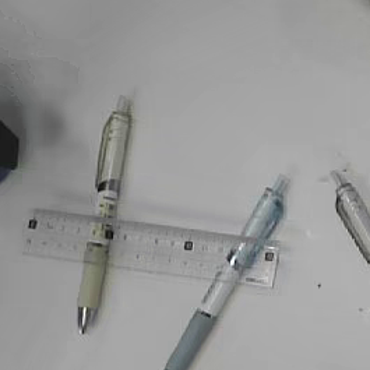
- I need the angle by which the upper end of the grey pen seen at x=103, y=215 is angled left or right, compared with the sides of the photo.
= 9° right
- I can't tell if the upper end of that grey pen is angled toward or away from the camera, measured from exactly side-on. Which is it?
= Away from the camera
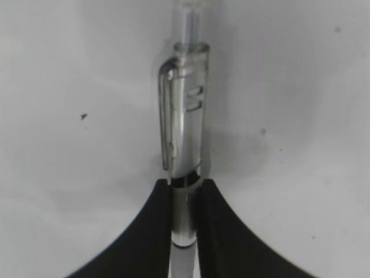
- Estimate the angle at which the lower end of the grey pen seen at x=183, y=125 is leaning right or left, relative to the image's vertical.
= 1° left
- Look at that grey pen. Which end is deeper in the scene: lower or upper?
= The lower end
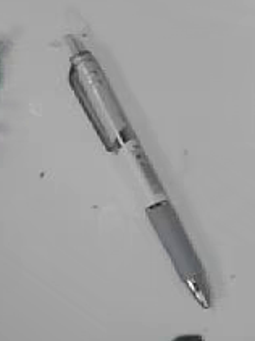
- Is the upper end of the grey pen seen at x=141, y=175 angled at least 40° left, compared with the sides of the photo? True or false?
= False
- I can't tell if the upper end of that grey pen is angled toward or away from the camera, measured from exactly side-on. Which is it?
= Away from the camera
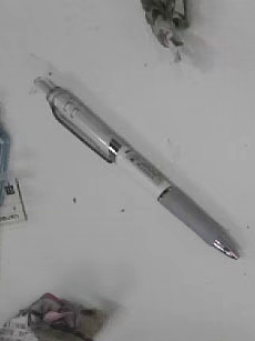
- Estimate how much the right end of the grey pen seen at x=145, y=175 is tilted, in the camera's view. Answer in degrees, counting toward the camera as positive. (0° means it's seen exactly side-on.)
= 18
